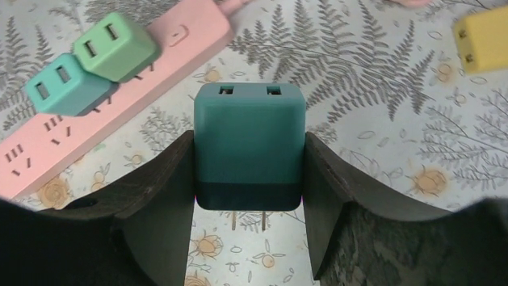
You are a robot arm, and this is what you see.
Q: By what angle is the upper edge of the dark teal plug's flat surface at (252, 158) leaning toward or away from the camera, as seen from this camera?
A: 24 degrees toward.
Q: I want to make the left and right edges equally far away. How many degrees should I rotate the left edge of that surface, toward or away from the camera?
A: Turn it 3 degrees toward the camera.
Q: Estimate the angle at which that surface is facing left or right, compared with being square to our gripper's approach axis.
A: 3 degrees left.
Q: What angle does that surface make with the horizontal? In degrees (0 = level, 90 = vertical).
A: 21 degrees.
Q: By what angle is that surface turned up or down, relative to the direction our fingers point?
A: 36 degrees up.
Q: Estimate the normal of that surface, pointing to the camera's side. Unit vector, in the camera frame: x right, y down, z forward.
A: [-0.04, 0.36, -0.93]
